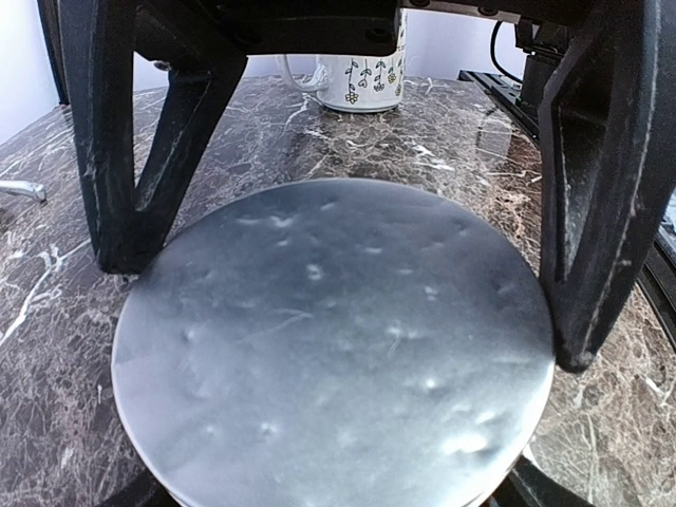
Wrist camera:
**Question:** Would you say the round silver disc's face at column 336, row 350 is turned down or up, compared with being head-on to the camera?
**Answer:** up

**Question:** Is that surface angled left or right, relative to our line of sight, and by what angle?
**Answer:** 2 degrees left

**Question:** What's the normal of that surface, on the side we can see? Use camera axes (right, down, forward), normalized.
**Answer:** [-0.03, -0.68, -0.73]

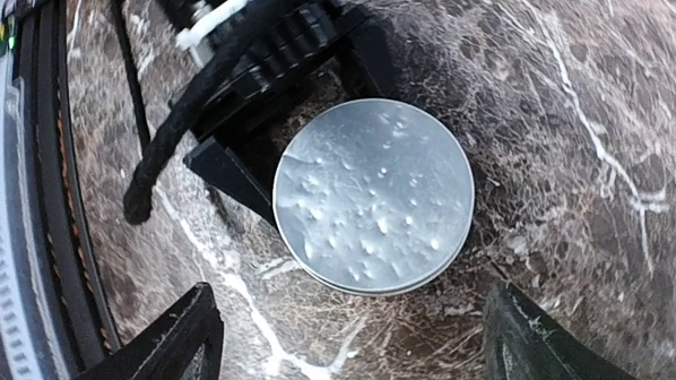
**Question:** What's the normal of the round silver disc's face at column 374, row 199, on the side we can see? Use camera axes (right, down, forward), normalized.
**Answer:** [-0.14, -0.29, -0.95]

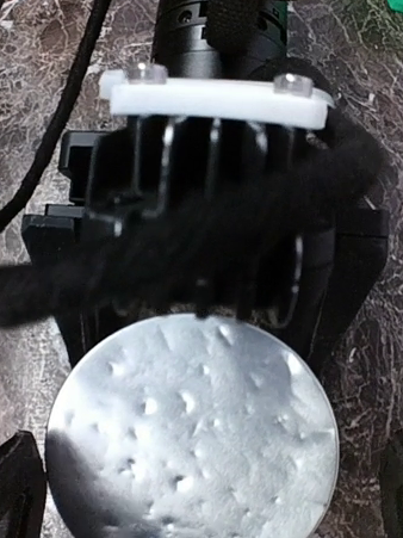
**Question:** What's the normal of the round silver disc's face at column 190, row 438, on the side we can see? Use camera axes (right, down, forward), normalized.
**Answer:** [0.06, -0.38, -0.92]

